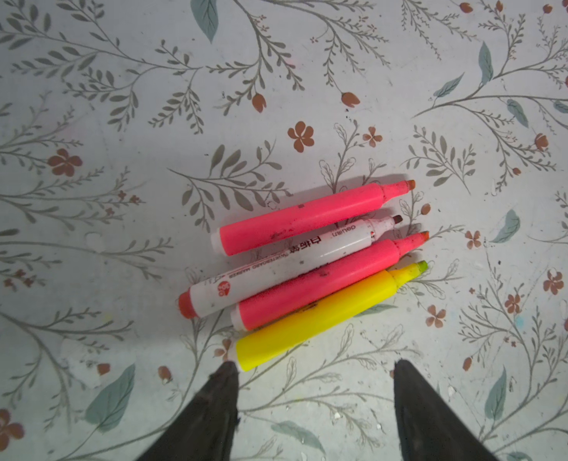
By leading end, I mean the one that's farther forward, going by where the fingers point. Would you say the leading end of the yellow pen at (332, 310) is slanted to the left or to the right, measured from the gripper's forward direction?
Right
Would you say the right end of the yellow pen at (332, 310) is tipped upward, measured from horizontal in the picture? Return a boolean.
True
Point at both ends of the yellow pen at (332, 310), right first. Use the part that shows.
(426, 262) and (231, 362)
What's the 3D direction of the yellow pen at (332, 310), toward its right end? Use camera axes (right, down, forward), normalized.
(0.92, -0.38, 0.05)
